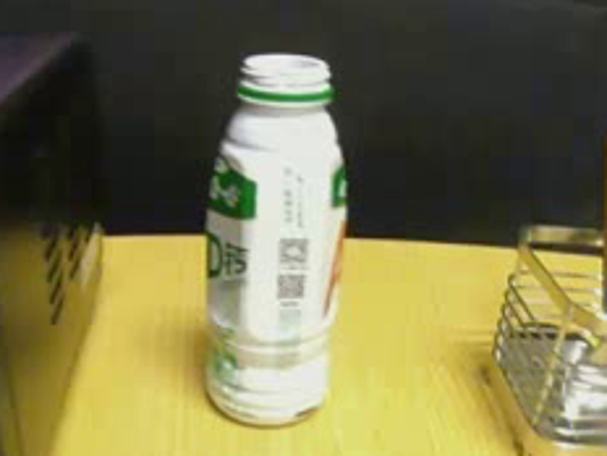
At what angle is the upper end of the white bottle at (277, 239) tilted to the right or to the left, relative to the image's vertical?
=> To the right by 2°.
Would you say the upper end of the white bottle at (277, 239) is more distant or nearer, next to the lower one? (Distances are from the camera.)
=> Nearer.
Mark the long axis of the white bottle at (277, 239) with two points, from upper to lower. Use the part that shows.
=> (285, 53) and (270, 426)
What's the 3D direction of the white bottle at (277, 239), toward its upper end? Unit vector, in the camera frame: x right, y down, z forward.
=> (0.05, -0.95, -0.31)
